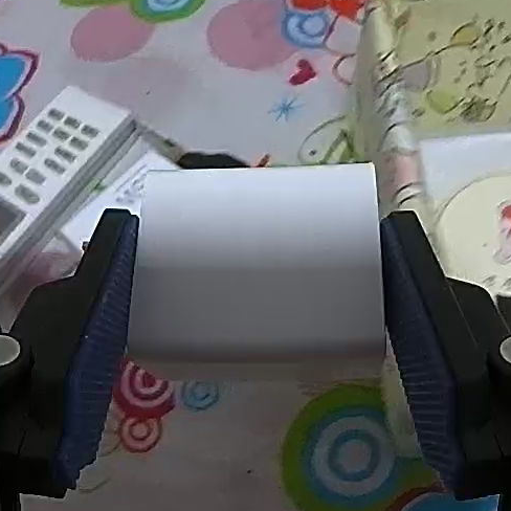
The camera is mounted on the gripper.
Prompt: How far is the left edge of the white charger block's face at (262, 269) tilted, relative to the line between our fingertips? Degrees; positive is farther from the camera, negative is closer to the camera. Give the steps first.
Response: Normal (right, down, forward): x=-0.13, y=-0.30, z=-0.94
Line between the fingertips: x=1.00, y=0.00, z=0.00
Result: 7

